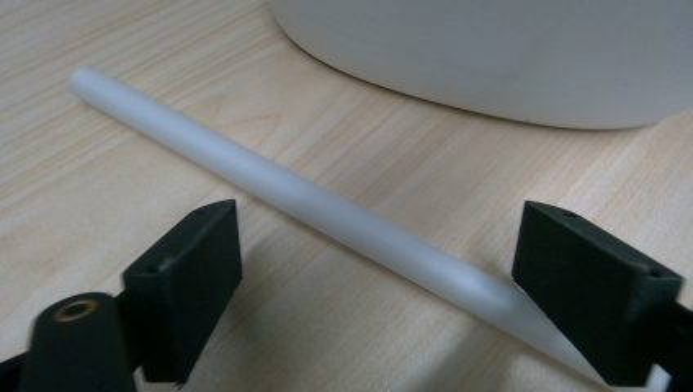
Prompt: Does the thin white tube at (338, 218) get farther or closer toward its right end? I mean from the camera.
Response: closer

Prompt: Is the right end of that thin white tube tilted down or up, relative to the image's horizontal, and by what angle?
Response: 28° down

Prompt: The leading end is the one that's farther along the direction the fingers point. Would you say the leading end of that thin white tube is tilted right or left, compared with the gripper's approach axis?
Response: left

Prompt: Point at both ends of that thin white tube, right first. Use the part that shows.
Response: (609, 363) and (72, 74)

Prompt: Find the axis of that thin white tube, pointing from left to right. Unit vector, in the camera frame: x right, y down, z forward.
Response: [0.87, 0.45, -0.20]

